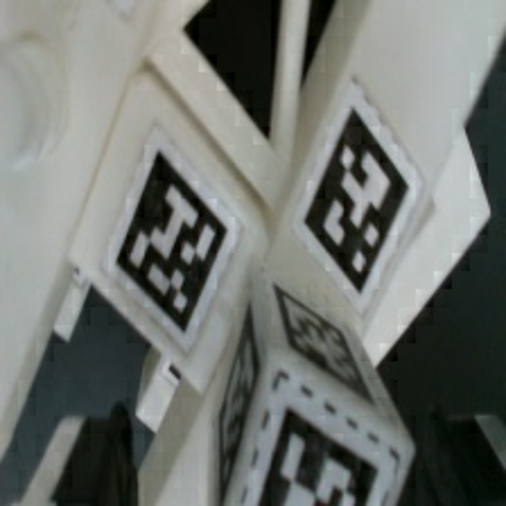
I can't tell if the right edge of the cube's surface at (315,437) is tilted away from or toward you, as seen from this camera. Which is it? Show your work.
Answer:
Normal (right, down, forward): x=0.07, y=0.28, z=-0.96
Result: away from me
